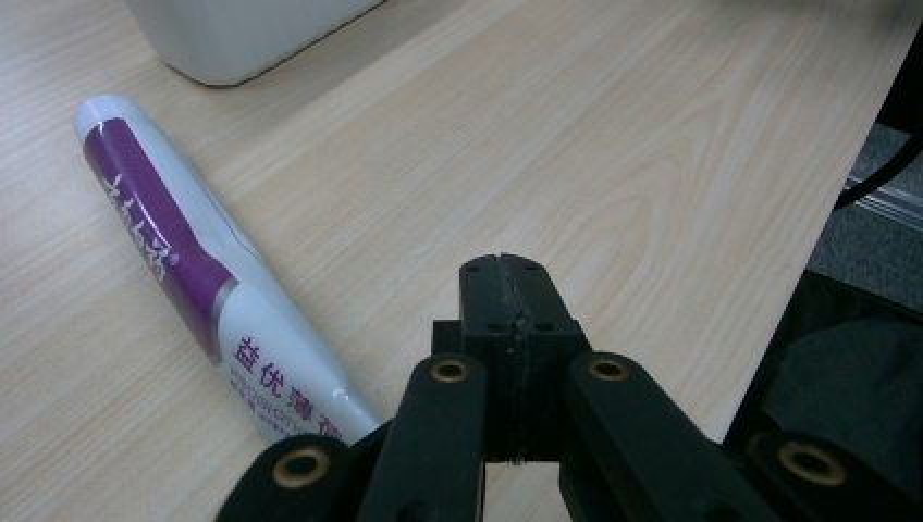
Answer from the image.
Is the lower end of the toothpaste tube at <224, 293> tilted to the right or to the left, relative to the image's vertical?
Right
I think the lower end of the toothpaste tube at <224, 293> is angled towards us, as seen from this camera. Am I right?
Yep
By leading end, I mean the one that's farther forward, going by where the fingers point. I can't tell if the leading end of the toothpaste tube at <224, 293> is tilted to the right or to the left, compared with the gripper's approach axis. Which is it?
Left
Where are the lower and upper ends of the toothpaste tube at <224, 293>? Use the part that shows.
<337, 459> and <93, 98>
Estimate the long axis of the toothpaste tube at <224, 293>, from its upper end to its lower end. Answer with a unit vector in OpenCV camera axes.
[0.66, 0.62, -0.43]
